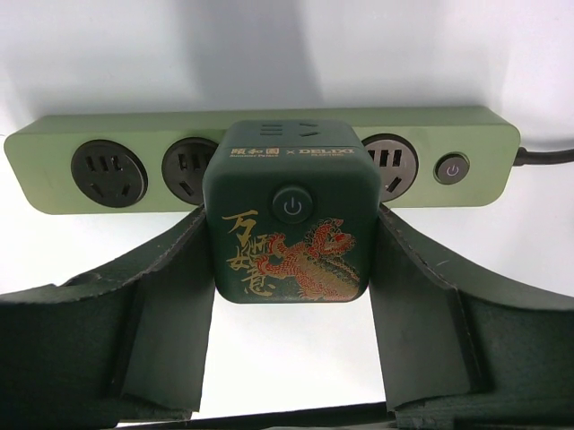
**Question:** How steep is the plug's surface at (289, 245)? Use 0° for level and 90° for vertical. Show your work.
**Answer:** Normal (right, down, forward): (0.01, 0.41, -0.91)
Up: (-0.02, 0.41, -0.91)
Result: 2°

